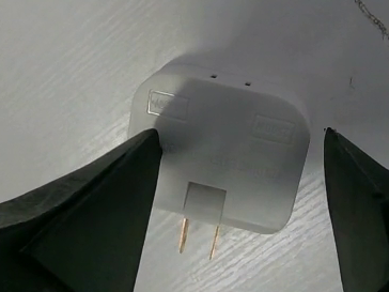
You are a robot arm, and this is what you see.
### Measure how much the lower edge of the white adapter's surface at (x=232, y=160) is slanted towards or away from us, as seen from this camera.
away by 21°

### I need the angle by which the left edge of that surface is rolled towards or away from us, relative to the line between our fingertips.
away by 3°

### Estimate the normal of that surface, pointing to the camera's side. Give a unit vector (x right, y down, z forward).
x=-0.21, y=0.33, z=-0.92

